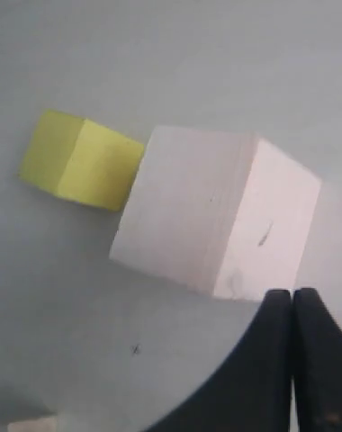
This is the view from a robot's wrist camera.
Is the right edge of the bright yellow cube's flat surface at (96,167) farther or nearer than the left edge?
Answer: farther
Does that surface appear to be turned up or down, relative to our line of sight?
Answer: down
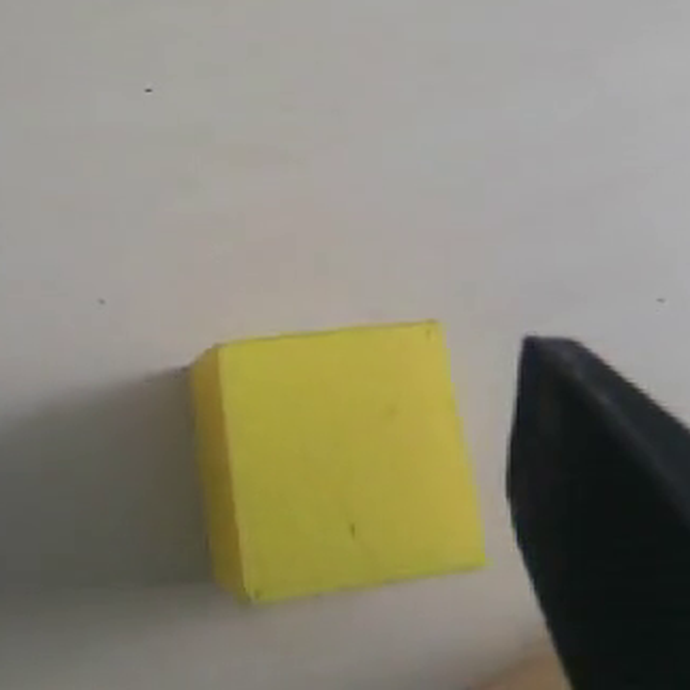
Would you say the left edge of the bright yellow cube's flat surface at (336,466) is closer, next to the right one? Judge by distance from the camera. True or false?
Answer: true
